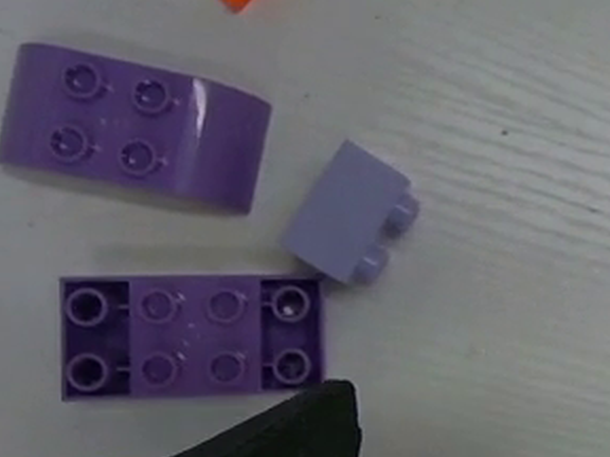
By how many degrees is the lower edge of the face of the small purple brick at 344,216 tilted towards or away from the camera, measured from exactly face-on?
towards by 5°
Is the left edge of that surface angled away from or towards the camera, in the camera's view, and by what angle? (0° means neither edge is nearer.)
away by 6°
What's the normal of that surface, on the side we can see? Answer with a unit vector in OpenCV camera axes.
(-0.15, -0.07, -0.99)
